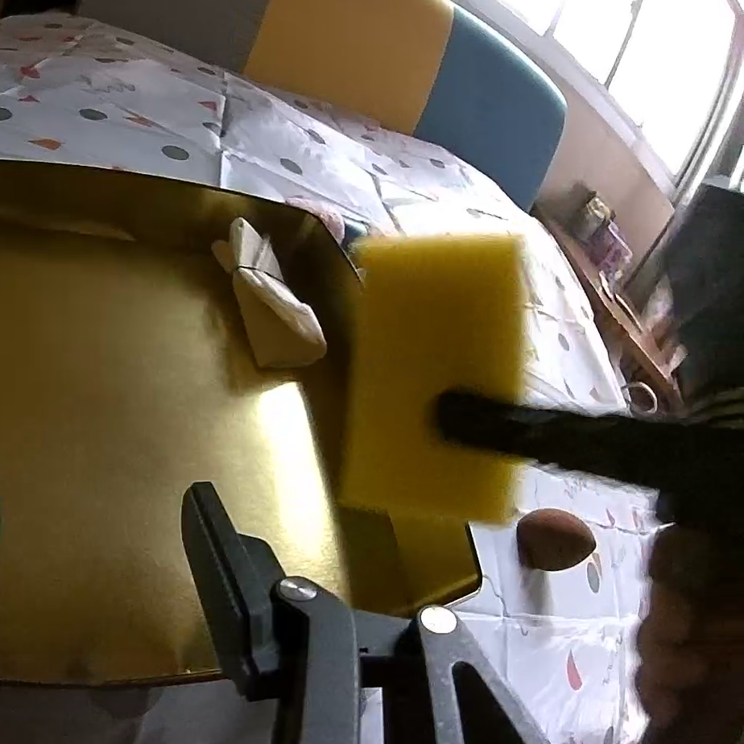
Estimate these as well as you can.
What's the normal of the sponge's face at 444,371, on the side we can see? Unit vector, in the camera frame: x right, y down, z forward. [-0.36, 0.16, -0.92]
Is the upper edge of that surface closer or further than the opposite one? closer
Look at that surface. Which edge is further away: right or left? the left edge
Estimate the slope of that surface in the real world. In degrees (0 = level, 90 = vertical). 77 degrees
